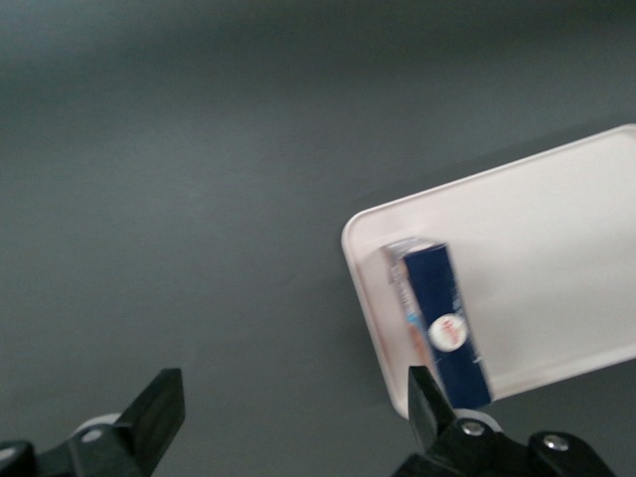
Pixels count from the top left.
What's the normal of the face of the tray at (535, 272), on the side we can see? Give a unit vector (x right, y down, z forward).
x=-0.02, y=0.04, z=-1.00
